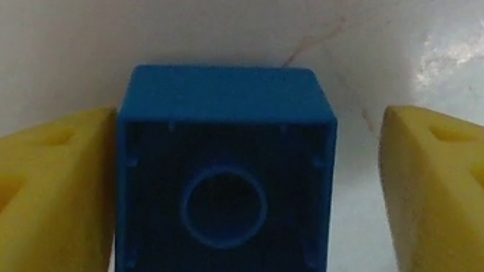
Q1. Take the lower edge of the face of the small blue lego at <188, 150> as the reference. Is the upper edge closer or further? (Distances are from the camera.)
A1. Closer

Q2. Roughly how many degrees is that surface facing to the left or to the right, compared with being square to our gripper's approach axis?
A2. Right by 5°

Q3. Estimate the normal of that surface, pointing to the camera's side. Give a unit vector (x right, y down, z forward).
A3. (0.07, 0.49, -0.87)

